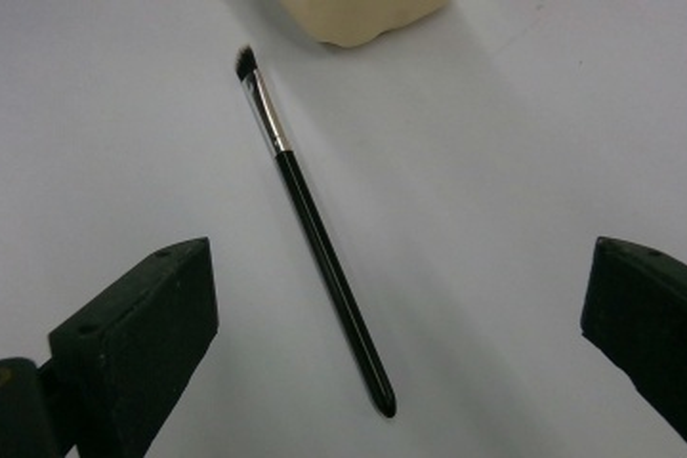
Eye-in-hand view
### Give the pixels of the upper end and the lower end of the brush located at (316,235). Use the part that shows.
(238,49) and (393,416)

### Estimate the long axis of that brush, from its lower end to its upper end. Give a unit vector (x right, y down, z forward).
[-0.39, -0.87, 0.30]

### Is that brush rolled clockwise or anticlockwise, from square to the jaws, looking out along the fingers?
Anticlockwise.

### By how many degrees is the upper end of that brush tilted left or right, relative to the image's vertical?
Left by 23°.

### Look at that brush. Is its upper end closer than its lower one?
No.

